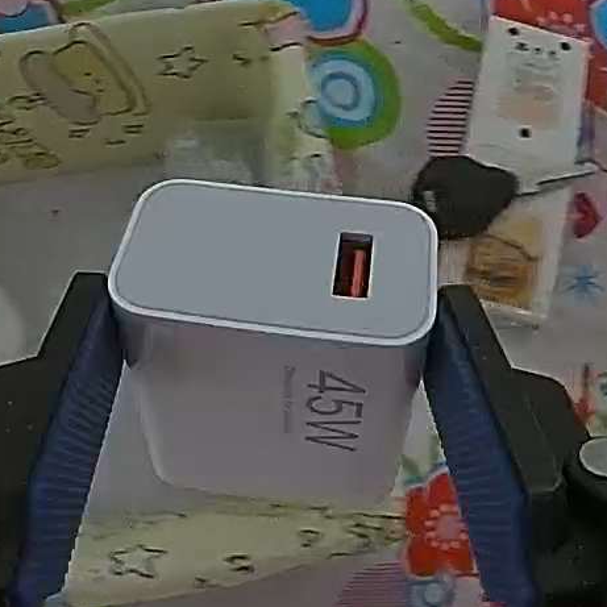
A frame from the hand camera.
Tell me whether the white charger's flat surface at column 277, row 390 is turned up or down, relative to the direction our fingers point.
Down
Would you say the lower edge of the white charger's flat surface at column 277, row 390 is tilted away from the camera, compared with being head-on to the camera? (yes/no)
Yes
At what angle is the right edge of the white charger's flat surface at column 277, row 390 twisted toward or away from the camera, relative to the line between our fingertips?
Toward by 7°
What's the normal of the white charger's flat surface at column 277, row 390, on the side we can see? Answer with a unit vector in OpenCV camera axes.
(-0.08, 0.77, -0.63)
